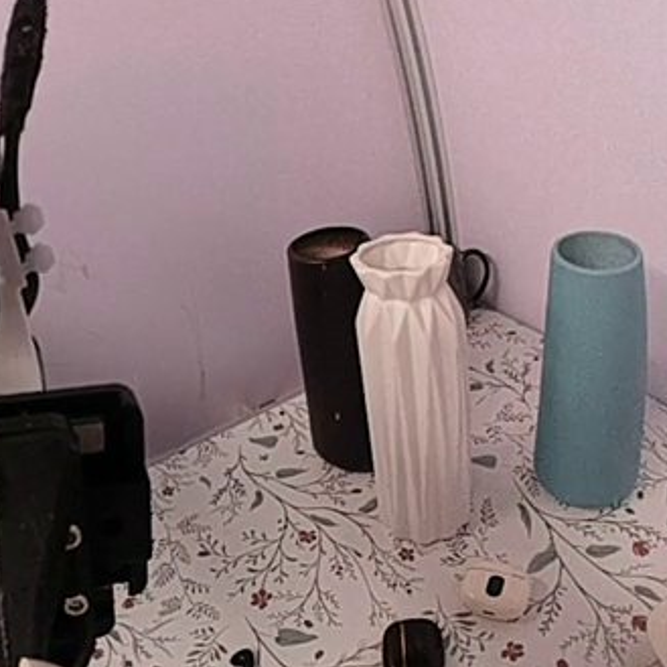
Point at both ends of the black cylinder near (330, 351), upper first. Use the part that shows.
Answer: (313, 229) and (343, 473)
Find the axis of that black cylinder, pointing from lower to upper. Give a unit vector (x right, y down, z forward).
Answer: (-0.10, -0.89, -0.44)
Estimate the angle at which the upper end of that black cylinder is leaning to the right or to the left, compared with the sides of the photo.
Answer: 7 degrees to the left.
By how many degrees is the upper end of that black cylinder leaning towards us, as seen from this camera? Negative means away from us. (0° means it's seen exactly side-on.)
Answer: 29
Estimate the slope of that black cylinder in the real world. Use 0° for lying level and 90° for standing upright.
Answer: 86 degrees.
